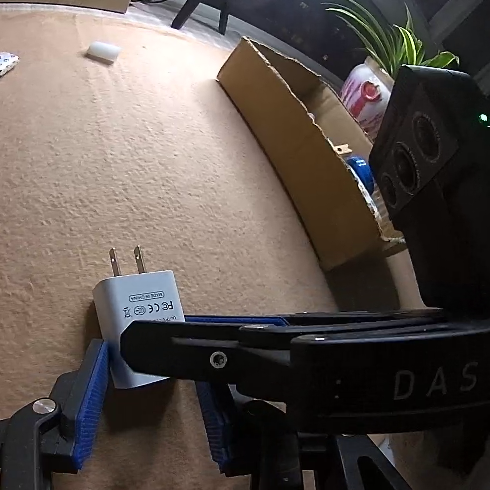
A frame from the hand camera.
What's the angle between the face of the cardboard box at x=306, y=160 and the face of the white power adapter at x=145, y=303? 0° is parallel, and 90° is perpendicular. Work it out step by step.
Normal (right, down, forward): [-0.75, 0.12, -0.65]
Other normal: [0.60, -0.36, -0.72]
Result: 88°
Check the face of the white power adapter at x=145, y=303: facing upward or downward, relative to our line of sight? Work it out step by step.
Normal (right, down, forward): [0.60, -0.36, -0.72]
Result: upward
